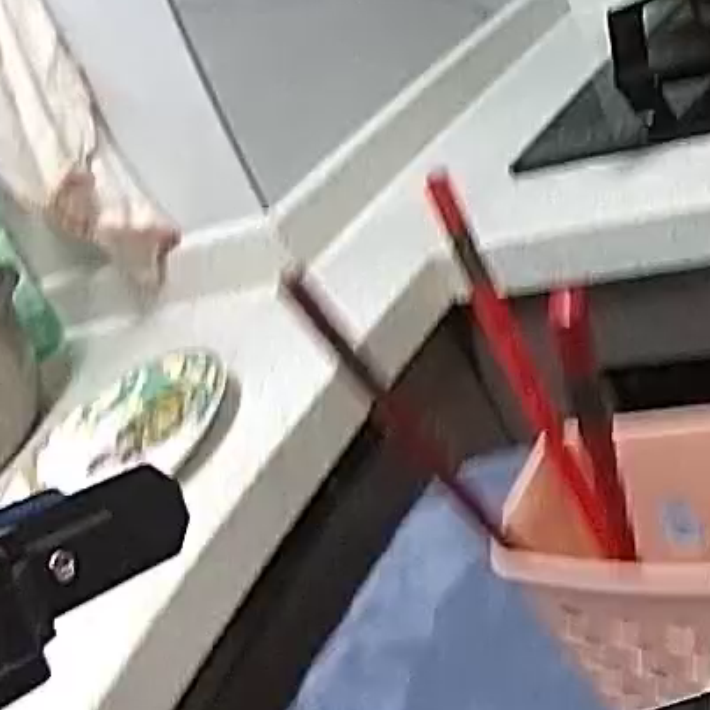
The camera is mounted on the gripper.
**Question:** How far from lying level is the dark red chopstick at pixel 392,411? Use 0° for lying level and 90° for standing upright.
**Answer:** 83°

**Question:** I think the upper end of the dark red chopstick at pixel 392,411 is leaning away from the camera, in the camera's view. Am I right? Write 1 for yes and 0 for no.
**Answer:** 0

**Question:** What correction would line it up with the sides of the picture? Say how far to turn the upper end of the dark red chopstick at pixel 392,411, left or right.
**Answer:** turn it right by 39°

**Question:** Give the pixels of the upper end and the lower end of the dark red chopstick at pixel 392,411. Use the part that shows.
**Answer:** 284,271 and 505,546

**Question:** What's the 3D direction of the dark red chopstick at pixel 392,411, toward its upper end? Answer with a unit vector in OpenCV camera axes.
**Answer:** x=-0.58, y=-0.72, z=-0.37

